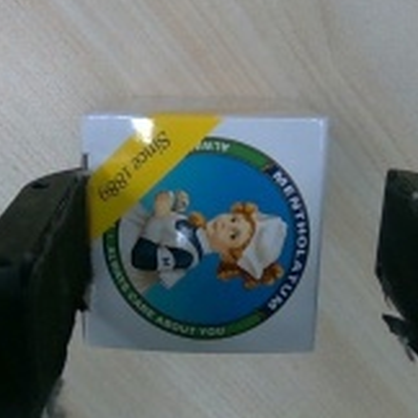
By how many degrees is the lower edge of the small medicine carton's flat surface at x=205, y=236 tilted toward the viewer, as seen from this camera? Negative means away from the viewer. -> -17
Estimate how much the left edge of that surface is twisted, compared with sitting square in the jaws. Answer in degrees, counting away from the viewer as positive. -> 5
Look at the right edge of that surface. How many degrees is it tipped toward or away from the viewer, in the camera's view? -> Toward by 3°
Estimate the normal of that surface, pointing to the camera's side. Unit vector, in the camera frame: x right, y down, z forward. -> [-0.04, 0.25, -0.97]
